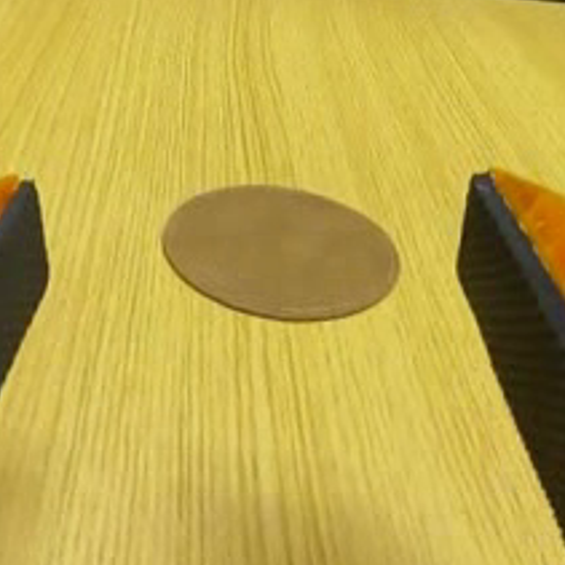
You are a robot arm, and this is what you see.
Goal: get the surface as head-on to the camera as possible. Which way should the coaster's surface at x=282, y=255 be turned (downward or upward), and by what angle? turn it 50° downward
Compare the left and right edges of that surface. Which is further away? the right edge
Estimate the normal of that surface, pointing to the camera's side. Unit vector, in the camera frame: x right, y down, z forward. (0.20, -0.73, -0.65)
